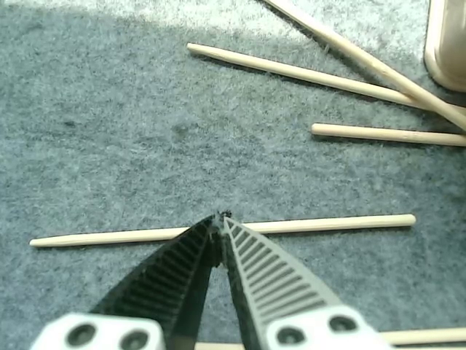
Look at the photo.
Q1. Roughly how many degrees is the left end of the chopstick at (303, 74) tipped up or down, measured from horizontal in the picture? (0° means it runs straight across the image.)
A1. Up by 14°

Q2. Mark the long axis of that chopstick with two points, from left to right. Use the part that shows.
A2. (187, 46) and (431, 105)

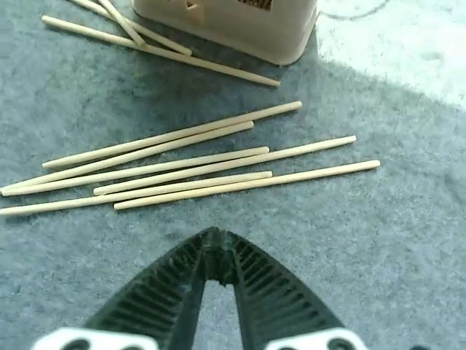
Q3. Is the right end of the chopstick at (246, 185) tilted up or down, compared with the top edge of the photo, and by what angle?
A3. Up by 9°

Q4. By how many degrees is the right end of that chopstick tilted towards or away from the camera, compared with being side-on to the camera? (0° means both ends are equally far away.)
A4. Away from the camera by 3°

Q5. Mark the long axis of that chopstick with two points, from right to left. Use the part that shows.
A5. (380, 164) and (113, 207)

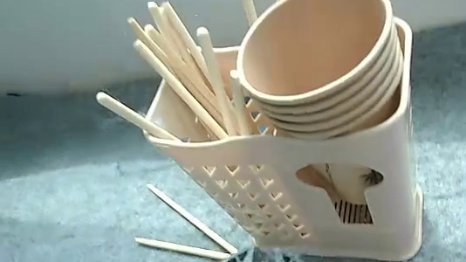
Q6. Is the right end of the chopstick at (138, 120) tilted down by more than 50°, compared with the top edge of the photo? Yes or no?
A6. No

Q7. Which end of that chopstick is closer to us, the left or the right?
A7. The left end

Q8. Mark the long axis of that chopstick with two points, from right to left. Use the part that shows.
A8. (177, 142) and (96, 95)

